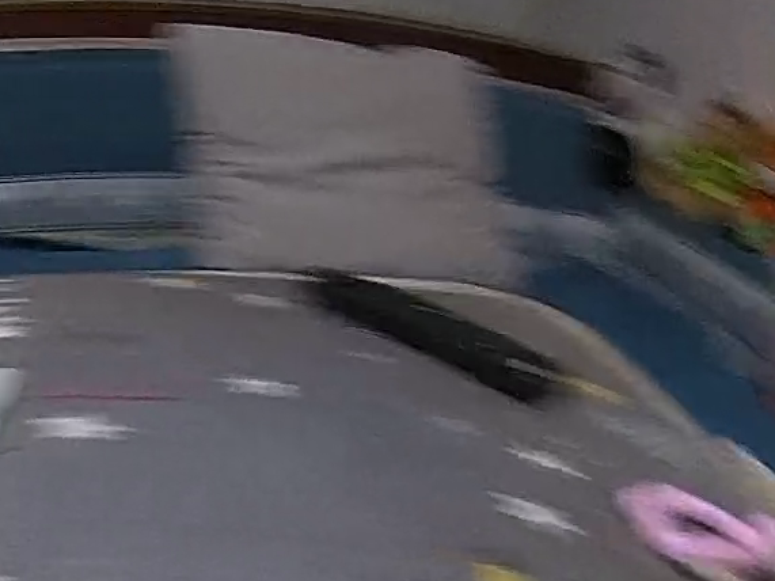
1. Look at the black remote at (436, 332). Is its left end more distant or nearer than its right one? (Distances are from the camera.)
More distant
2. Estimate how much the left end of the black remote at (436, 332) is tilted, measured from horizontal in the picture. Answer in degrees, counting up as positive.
25
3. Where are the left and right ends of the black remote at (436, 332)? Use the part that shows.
(305, 277) and (562, 394)
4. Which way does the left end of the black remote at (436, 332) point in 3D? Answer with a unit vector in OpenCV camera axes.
[-0.76, -0.27, 0.59]
